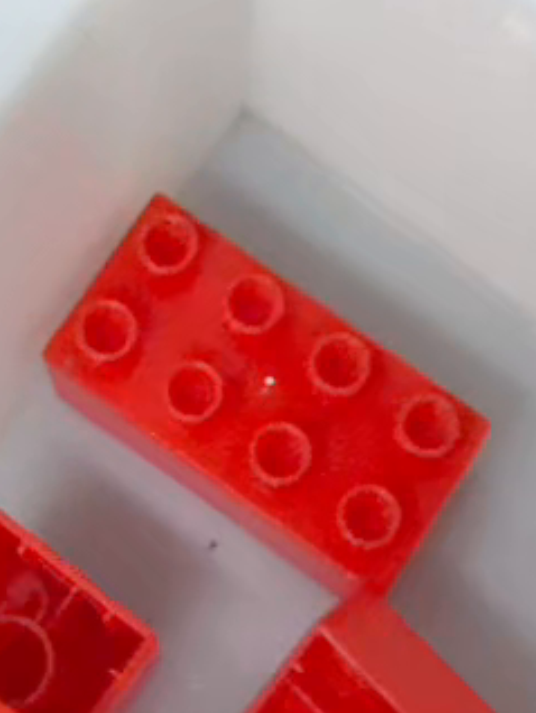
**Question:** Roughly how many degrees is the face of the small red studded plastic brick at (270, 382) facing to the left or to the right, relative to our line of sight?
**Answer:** 0°

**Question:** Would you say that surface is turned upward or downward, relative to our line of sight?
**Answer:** up

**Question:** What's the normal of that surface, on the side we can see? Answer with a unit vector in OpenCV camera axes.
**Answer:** x=0.00, y=-0.26, z=-0.97

